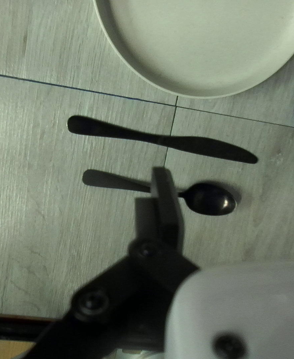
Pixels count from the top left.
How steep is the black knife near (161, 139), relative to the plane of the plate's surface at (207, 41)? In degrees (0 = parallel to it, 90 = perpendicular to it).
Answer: 0 deg
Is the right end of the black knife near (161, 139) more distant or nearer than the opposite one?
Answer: more distant
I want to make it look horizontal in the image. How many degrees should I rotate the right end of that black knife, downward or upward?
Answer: turn it up by 10 deg
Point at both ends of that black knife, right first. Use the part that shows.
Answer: (258, 156) and (67, 123)
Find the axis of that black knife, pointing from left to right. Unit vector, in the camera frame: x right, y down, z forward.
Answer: x=0.97, y=0.15, z=0.20
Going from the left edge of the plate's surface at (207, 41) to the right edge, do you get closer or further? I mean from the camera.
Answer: further
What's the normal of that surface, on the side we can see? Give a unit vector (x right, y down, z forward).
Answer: x=0.15, y=0.24, z=-0.96
